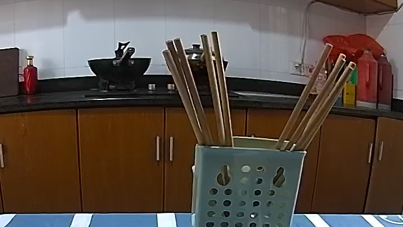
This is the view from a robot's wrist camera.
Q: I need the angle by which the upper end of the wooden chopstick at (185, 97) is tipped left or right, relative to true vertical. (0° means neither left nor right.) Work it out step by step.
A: Ends: upper (166, 49); lower (202, 144)
Axis, lower to upper (right, down, forward): (-0.30, -0.87, -0.38)
Up: (0.05, -0.99, -0.10)
Result: 22° left
